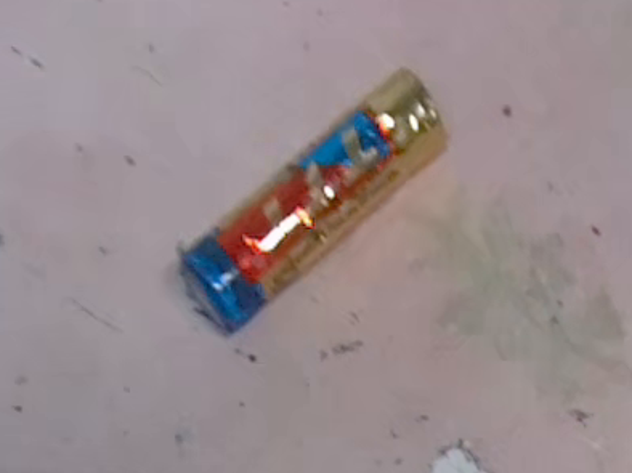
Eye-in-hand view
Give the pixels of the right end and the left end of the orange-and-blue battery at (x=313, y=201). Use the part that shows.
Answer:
(x=430, y=95) and (x=200, y=303)
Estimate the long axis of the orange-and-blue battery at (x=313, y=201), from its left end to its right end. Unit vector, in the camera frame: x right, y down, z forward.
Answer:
[0.76, -0.58, 0.31]
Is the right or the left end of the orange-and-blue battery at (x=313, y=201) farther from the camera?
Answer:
right
